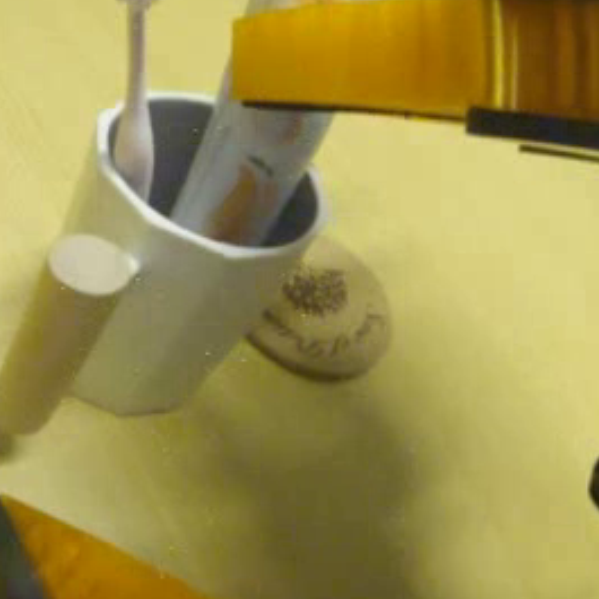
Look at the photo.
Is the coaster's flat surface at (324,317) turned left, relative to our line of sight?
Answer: No
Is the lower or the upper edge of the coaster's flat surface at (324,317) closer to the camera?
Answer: The lower edge
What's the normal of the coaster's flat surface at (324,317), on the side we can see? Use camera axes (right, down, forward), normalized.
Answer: x=0.54, y=-0.54, z=-0.64
